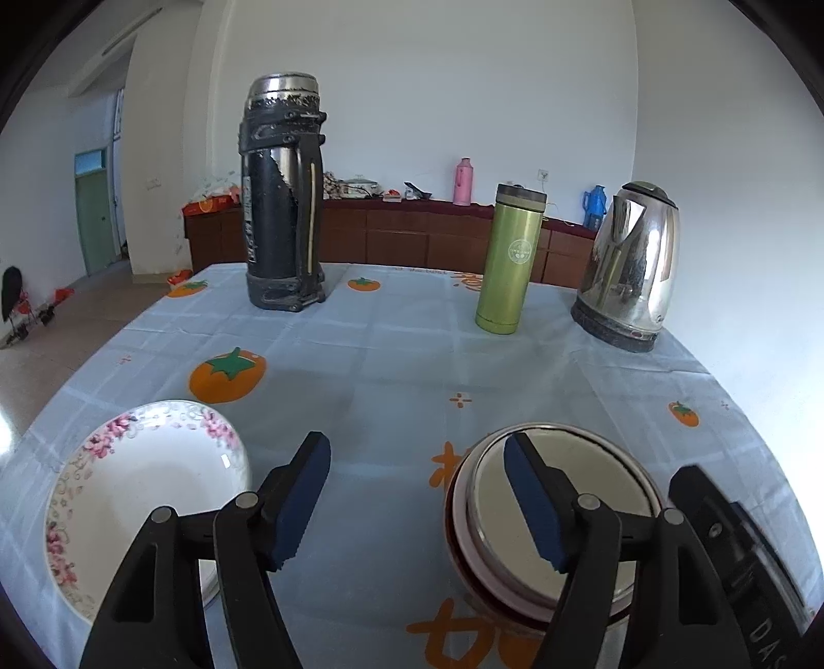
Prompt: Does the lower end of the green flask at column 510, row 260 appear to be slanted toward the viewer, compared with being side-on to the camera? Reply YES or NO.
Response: NO

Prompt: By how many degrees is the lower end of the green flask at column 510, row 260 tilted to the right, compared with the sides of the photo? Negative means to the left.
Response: -11

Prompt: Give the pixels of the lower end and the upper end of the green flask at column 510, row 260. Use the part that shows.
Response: column 495, row 333 and column 522, row 187

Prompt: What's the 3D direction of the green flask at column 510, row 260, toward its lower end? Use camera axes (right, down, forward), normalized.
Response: x=-0.09, y=0.89, z=0.46

